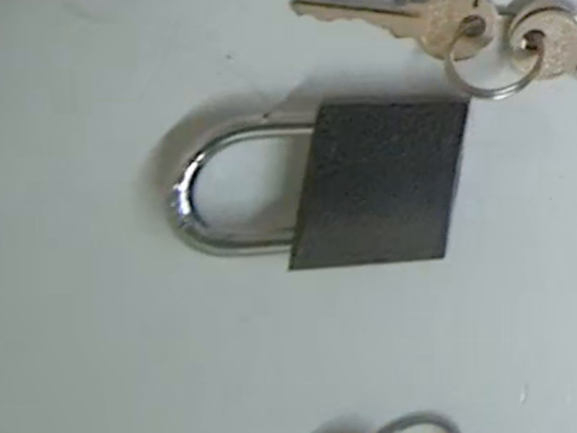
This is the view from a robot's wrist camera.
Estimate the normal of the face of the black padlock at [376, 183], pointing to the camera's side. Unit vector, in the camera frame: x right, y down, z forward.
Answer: [-0.14, 0.25, -0.96]
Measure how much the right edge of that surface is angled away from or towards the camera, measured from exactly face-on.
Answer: 5 deg towards the camera
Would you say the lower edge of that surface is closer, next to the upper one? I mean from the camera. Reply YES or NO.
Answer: NO
